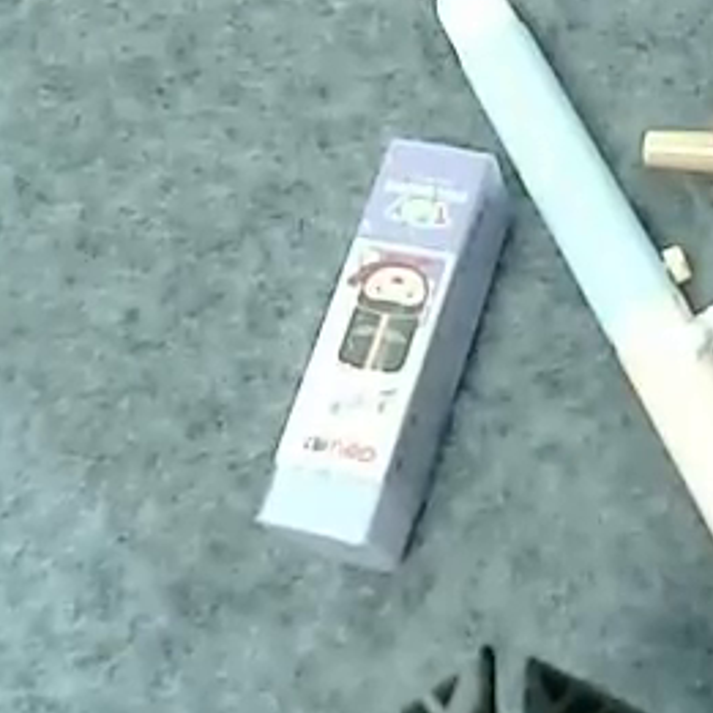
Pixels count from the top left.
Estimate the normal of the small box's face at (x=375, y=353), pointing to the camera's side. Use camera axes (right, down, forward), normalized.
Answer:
[-0.36, -0.35, -0.86]
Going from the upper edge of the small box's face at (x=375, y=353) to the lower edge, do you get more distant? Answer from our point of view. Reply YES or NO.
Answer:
NO
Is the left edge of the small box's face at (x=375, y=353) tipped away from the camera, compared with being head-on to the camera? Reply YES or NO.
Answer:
YES
